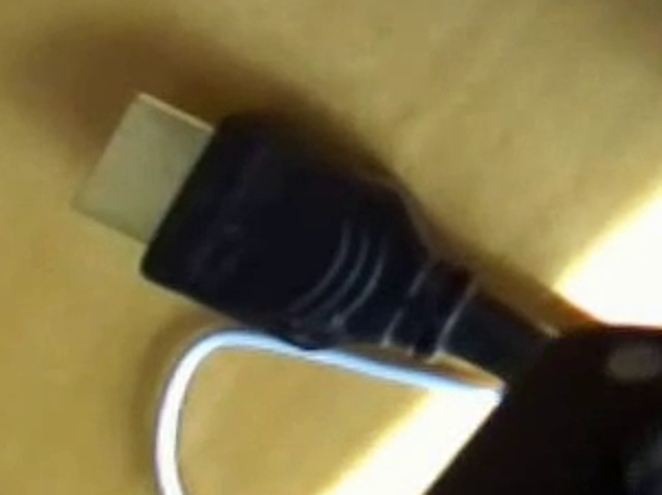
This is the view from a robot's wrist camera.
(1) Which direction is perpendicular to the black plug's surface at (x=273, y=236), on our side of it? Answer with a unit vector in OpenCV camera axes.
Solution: x=-0.28, y=-0.01, z=-0.96
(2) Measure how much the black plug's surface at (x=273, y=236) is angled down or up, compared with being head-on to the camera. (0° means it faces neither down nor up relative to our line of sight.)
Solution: Up by 1°
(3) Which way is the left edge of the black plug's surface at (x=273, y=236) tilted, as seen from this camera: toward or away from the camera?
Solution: Away
